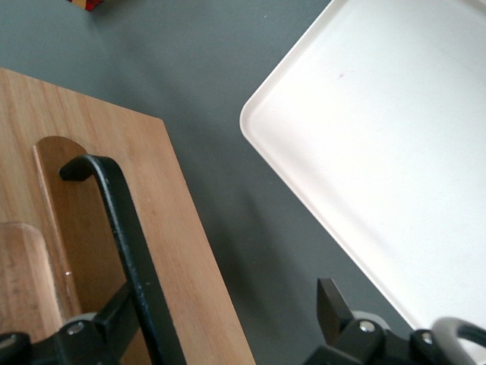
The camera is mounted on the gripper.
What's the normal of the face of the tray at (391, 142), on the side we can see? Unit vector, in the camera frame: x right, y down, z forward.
(-0.46, -0.01, -0.89)
